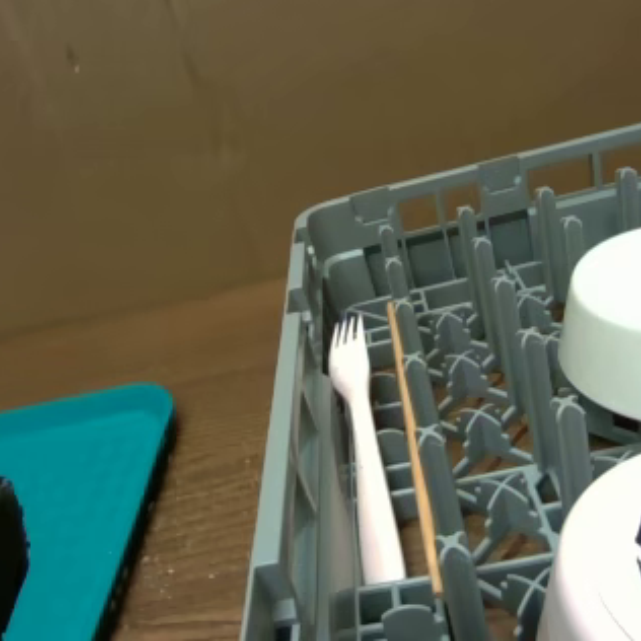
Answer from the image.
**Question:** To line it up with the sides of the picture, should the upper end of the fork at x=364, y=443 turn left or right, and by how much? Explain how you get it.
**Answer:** Ends: upper x=342, y=318; lower x=387, y=581
Result: turn it 10 deg right

